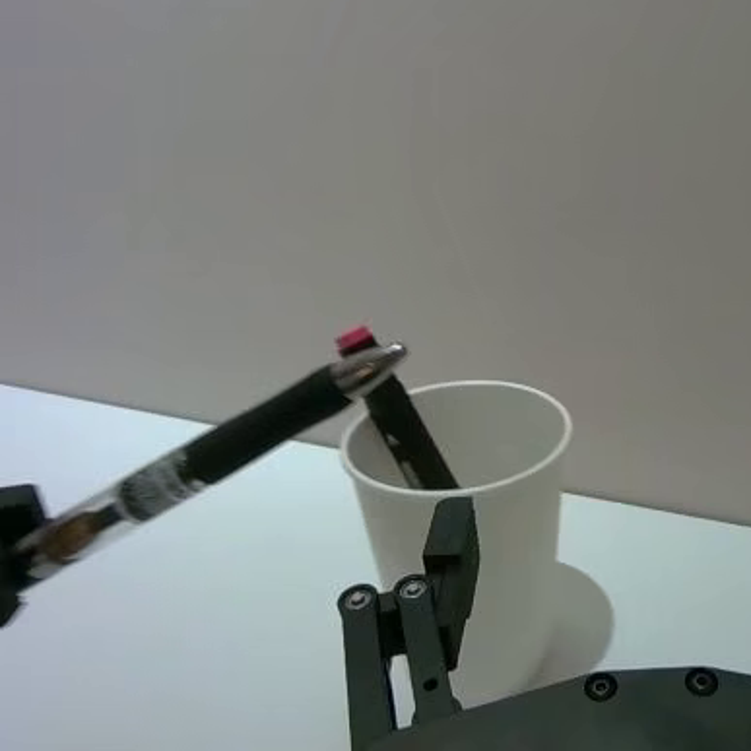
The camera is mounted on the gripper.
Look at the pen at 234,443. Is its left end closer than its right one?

no

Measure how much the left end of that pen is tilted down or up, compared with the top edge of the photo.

down by 30 deg

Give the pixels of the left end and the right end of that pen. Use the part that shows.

19,566 and 403,346

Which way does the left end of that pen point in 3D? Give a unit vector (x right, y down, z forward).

x=-0.83, y=0.49, z=0.27

